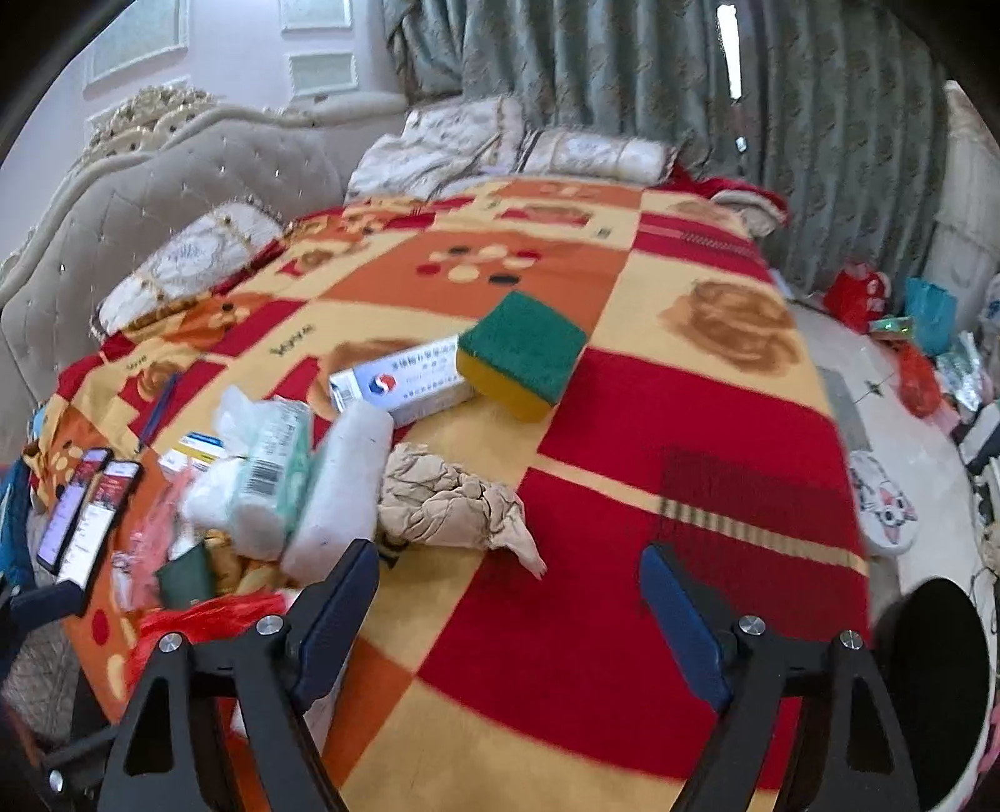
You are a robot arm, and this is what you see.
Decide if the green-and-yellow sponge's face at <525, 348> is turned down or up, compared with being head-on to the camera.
Up
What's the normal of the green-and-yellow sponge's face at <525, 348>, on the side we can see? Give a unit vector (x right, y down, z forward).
x=0.38, y=-0.62, z=-0.69
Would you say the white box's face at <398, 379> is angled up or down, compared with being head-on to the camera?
Up
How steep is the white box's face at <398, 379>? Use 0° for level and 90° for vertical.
12 degrees
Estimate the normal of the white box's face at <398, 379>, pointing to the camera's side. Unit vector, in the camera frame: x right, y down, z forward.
x=0.09, y=-0.63, z=-0.77
